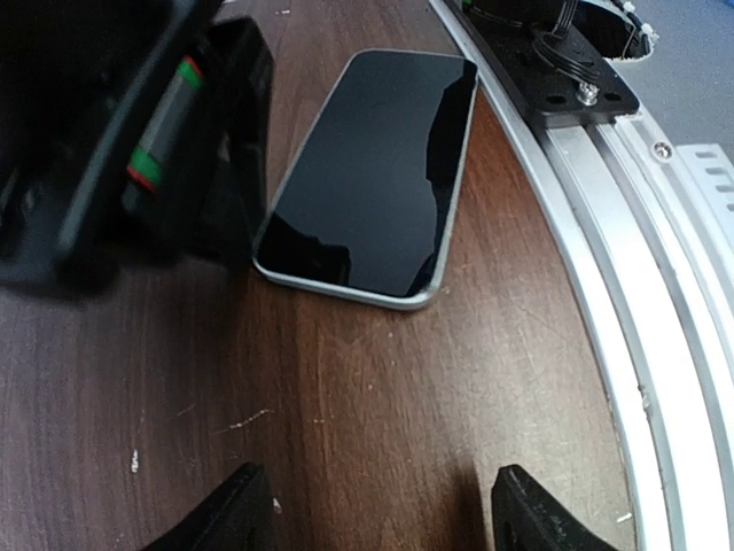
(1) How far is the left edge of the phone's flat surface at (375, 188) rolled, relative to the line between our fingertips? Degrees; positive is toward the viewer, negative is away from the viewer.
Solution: -5
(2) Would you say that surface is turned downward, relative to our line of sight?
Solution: No
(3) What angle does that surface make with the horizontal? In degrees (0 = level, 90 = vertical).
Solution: 1 degree
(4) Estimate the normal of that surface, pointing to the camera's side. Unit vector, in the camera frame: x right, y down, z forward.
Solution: [-0.12, -0.41, -0.91]
